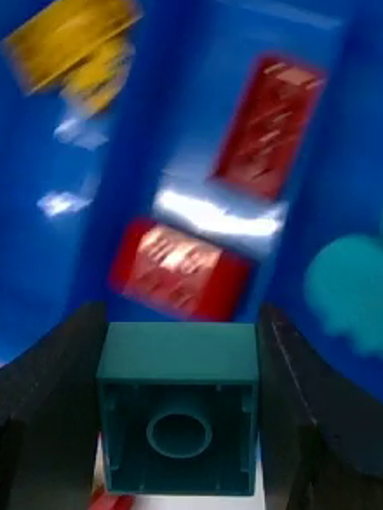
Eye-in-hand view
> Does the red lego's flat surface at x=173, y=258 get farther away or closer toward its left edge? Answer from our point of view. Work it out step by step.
Normal (right, down, forward): [-0.24, 0.03, -0.97]
Result: Farther away.
